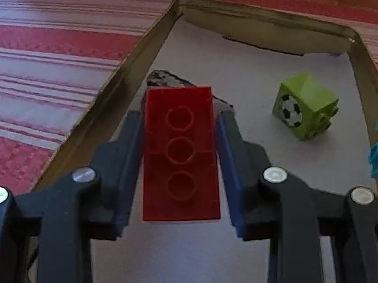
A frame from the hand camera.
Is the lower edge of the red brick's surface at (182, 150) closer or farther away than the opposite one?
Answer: closer
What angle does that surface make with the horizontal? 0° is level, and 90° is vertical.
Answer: 20°
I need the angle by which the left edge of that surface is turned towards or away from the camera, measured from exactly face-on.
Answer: 3° away
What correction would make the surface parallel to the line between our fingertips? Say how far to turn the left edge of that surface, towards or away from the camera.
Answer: turn it 4° towards the camera
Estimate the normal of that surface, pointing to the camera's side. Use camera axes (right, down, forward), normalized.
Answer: (-0.03, -0.34, -0.94)
